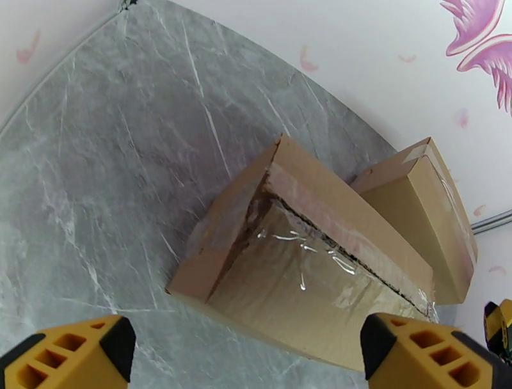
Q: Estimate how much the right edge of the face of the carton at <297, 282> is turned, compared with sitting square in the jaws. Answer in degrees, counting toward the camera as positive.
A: -18
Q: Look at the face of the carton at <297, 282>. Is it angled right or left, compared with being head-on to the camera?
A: Right
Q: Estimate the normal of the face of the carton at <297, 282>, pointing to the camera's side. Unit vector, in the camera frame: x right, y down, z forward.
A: (0.34, -0.05, -0.94)
